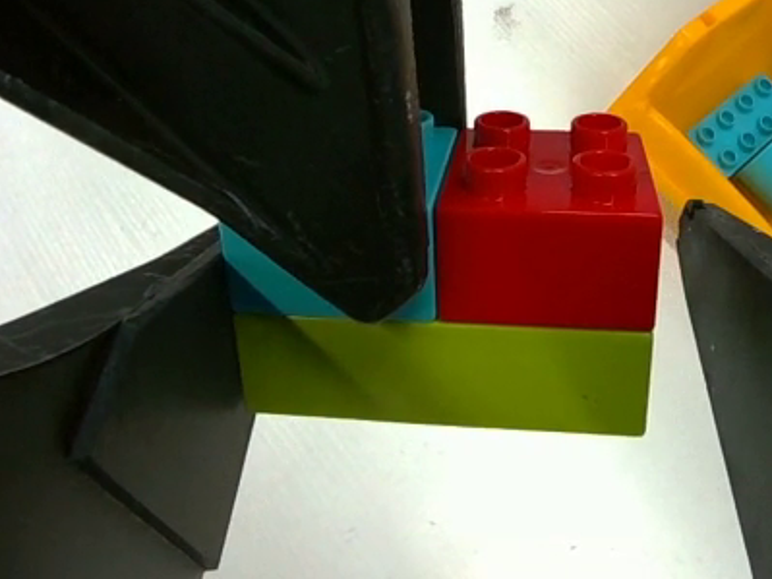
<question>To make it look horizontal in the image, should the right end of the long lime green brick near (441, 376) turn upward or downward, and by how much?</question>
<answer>Turn it upward by 2 deg</answer>
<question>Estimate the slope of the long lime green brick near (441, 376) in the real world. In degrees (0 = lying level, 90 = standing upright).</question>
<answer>11 deg</answer>
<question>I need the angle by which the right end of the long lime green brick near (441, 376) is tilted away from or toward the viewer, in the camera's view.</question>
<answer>Toward the viewer by 9 deg</answer>
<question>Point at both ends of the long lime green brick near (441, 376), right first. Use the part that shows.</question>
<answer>(651, 383) and (227, 368)</answer>
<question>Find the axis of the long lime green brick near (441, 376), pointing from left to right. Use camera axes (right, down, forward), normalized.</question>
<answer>(0.98, 0.04, -0.22)</answer>
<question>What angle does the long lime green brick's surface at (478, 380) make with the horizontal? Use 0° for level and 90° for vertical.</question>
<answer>44 deg</answer>
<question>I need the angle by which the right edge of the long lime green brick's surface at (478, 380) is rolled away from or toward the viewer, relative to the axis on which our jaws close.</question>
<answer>Toward the viewer by 4 deg</answer>
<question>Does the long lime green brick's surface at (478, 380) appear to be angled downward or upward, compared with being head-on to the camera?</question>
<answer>Downward</answer>
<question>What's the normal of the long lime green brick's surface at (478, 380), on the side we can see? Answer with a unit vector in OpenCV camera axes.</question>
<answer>(-0.20, 0.51, -0.84)</answer>
